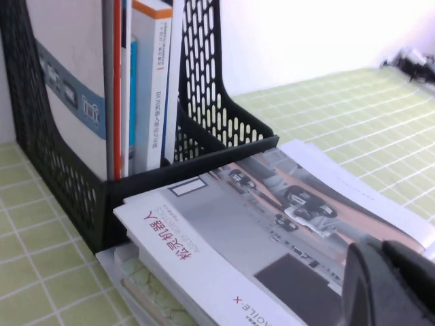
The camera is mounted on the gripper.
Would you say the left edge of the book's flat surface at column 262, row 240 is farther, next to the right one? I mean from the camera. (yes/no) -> No
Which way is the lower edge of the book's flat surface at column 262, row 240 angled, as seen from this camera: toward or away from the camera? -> Toward
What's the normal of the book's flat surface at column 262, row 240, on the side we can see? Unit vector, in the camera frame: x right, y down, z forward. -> [0.19, -0.82, -0.54]
